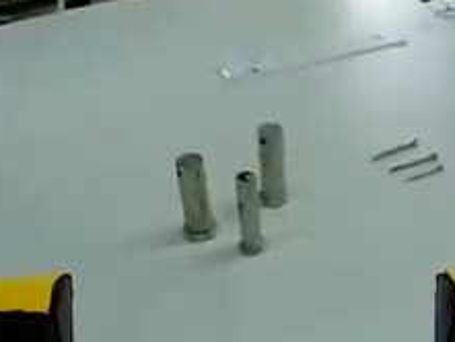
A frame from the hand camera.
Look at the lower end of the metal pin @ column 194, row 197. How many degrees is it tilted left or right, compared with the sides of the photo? right by 10°
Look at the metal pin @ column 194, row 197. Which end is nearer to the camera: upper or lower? upper
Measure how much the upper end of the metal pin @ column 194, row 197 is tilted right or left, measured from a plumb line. 0°
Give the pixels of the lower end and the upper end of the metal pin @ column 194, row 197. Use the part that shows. column 202, row 240 and column 187, row 153
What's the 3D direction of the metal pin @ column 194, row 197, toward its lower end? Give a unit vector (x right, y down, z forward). [0.09, 0.82, 0.57]
